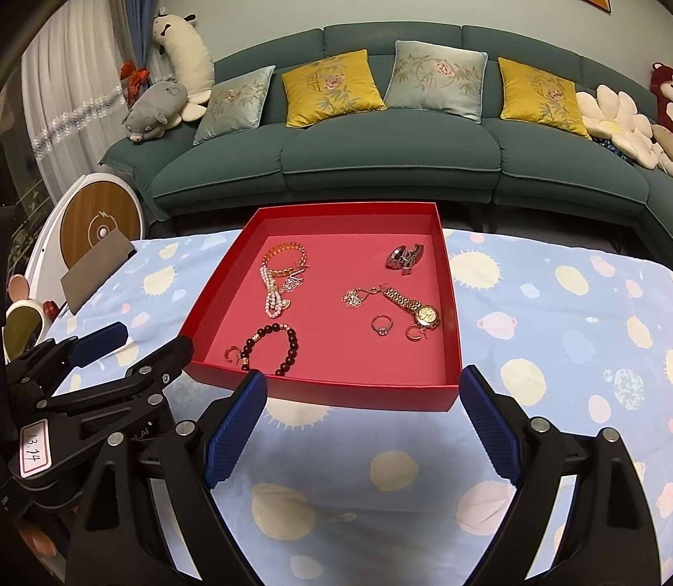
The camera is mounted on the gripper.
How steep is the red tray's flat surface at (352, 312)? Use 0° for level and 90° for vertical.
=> 0 deg.
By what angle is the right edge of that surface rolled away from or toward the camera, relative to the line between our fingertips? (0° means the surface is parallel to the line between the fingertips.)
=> 5 deg toward the camera.
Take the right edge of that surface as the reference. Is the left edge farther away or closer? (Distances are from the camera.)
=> Farther away.
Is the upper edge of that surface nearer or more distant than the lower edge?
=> More distant.
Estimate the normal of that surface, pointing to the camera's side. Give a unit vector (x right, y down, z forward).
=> [-0.15, -0.68, -0.72]
